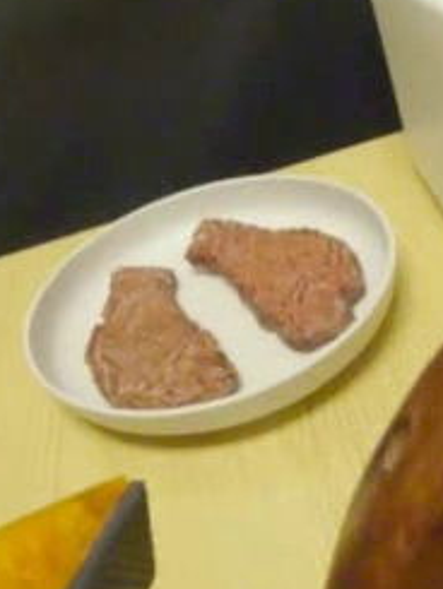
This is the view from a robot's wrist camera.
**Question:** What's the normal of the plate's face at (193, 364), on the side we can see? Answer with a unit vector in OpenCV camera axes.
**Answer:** (-0.35, -0.73, -0.59)

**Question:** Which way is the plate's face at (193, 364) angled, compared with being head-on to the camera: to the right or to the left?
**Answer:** Left

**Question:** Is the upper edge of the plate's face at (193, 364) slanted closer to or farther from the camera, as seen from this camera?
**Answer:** Farther

